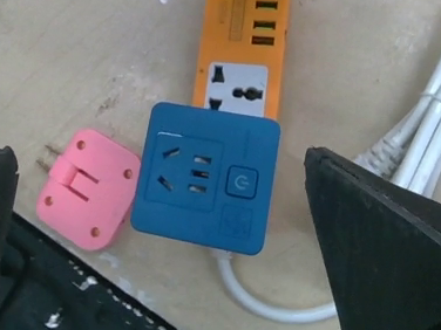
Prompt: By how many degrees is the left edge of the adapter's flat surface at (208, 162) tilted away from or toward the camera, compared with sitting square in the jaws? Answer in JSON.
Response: {"direction": "away", "degrees": 11}

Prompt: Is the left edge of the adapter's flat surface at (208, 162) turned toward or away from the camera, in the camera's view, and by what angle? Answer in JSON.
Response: {"direction": "away", "degrees": 7}

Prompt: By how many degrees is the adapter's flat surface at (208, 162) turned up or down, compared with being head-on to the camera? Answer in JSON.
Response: {"direction": "up", "degrees": 5}

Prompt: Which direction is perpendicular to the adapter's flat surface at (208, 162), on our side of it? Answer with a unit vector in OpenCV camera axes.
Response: [-0.09, -0.08, -0.99]

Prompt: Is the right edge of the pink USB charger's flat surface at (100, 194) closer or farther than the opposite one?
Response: closer

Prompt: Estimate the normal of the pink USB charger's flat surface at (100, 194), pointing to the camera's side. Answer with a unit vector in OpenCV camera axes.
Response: [-0.12, -0.07, -0.99]

